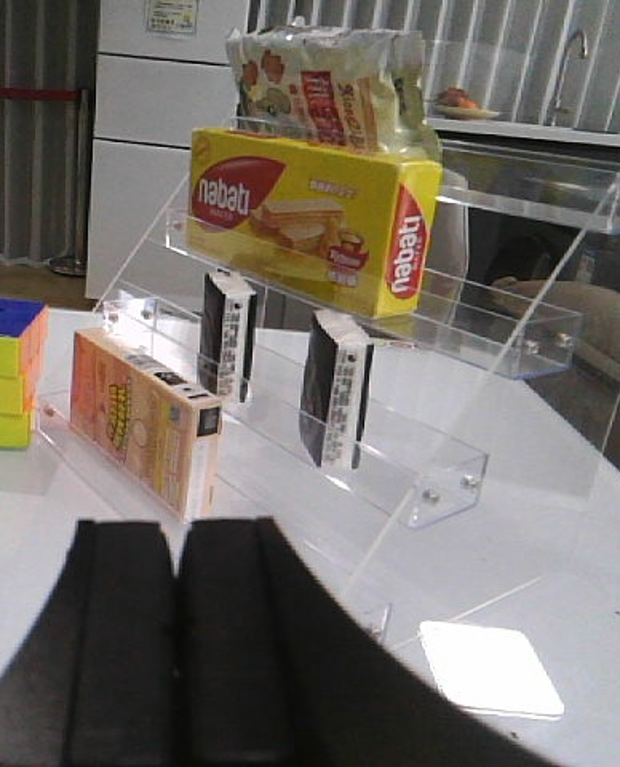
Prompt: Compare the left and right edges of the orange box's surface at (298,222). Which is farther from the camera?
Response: Left.

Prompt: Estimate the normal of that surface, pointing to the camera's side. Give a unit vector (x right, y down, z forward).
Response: (-0.71, 0.17, -0.68)

